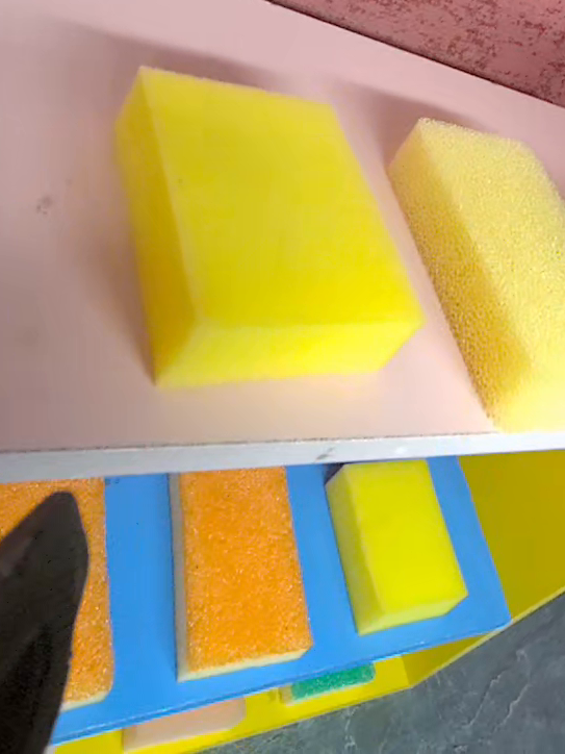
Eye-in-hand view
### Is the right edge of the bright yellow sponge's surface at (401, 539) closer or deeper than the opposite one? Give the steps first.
Normal (right, down, forward): x=0.42, y=-0.49, z=-0.76
Result: Deeper.

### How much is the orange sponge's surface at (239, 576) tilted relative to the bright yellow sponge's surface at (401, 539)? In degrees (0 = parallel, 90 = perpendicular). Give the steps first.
Normal (right, down, forward): x=0.42, y=-0.48, z=-0.77
Other normal: x=0.42, y=-0.49, z=-0.76
Result: 1°.

